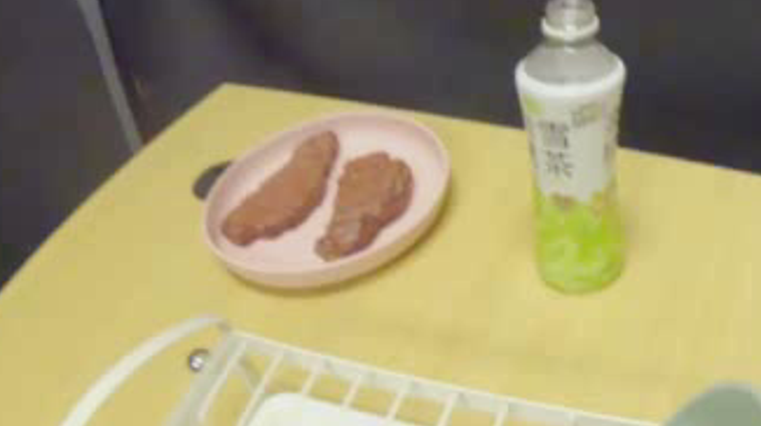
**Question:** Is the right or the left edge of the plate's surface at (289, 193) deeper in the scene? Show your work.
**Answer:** Normal (right, down, forward): (-0.17, -0.75, -0.64)
Result: Left.

